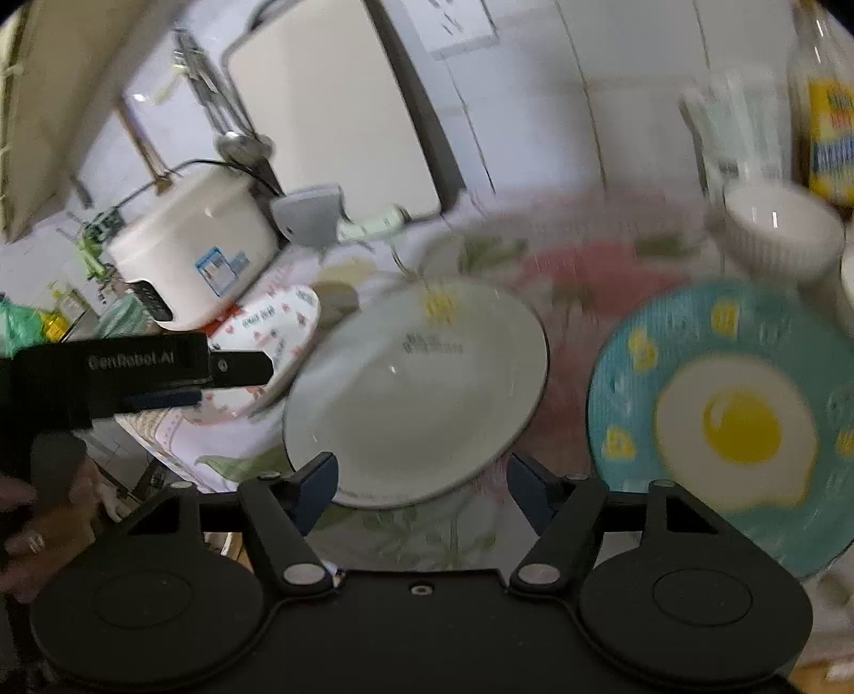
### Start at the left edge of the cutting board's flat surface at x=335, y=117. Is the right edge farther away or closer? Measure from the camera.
Closer.

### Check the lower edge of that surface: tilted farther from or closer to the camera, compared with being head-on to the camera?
Farther.

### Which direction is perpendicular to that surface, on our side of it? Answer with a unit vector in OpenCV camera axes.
[-0.43, 0.63, -0.64]

